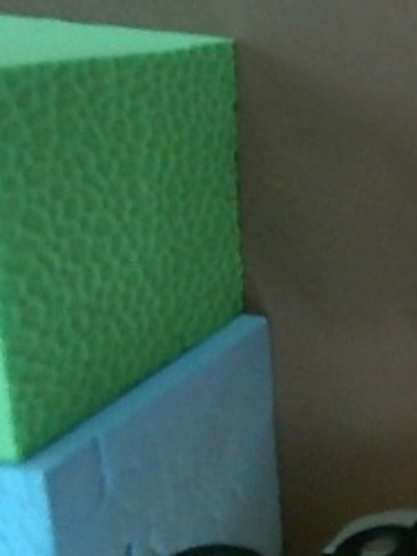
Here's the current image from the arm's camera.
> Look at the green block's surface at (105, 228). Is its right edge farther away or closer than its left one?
Farther away.
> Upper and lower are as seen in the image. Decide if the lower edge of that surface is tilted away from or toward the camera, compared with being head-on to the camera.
Away.
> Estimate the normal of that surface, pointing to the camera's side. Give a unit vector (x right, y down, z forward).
[0.85, 0.12, -0.51]
